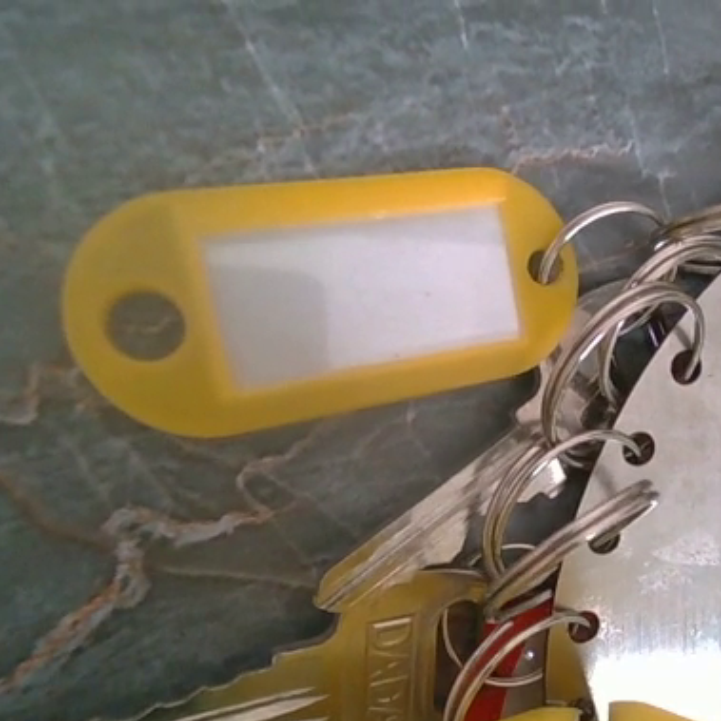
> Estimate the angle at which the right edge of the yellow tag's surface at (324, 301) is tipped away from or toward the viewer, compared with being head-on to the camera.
away by 11 degrees
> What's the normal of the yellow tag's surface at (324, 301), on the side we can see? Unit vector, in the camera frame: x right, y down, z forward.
x=0.22, y=0.04, z=-0.97
